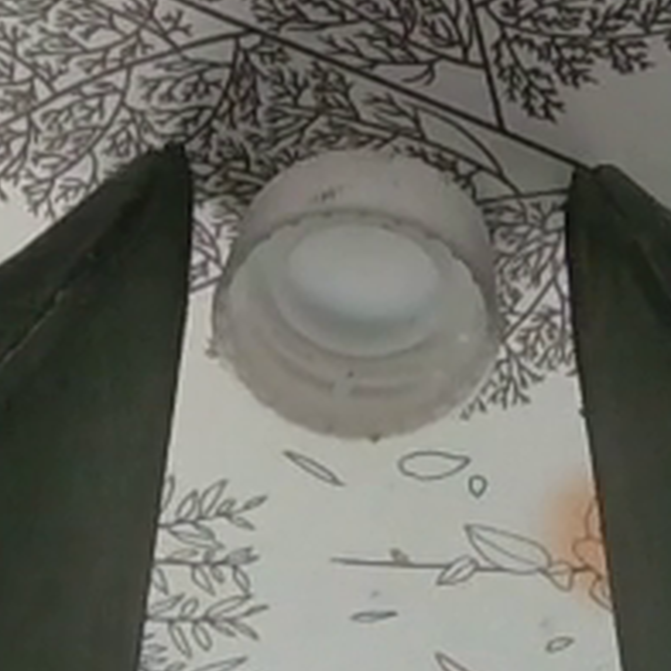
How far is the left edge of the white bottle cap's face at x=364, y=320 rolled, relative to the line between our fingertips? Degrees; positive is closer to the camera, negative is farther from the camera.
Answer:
3
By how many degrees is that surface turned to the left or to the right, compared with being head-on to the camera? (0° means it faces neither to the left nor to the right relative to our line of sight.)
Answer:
Right by 2°
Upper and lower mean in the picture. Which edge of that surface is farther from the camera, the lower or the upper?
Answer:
Lower
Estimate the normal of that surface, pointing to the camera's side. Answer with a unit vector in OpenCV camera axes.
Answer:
x=0.01, y=0.61, z=-0.79
